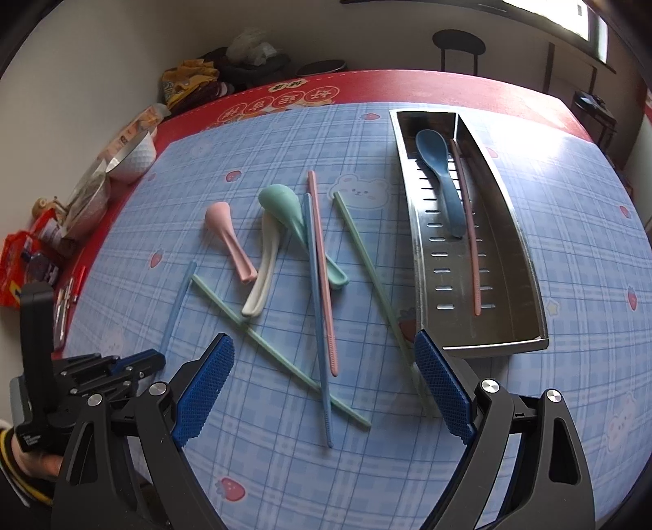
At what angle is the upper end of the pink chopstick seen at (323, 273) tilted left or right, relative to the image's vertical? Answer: left by 6 degrees
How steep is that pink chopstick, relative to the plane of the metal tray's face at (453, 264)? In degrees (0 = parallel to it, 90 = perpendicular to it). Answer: 3 degrees
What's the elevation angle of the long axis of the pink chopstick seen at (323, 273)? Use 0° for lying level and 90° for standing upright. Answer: 3 degrees
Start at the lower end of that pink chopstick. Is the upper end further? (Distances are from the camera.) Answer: yes
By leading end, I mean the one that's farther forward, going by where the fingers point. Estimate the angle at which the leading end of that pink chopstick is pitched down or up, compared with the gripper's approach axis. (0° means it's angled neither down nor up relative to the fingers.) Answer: up by 42 degrees
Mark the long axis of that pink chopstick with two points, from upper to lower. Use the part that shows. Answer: (311, 170) and (335, 376)
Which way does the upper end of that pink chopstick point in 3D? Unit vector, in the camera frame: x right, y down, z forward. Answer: x=-0.10, y=-0.82, z=0.56
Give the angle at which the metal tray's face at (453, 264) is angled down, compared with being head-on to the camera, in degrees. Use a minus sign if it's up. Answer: -29
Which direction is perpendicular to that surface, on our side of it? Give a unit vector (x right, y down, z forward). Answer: x=-0.23, y=-0.48, z=-0.85
